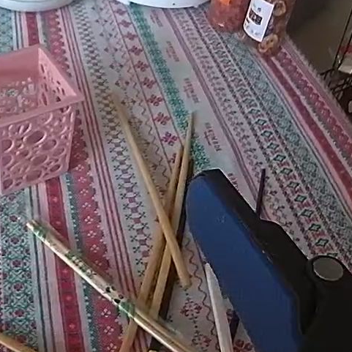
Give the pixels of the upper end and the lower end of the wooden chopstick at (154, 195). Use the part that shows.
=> (116, 103) and (188, 287)
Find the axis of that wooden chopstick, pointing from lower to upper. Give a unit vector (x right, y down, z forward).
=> (-0.36, -0.76, 0.54)
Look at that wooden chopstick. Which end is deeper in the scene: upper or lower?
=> The upper end
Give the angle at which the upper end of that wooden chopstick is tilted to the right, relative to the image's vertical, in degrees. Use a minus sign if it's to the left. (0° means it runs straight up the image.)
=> -21
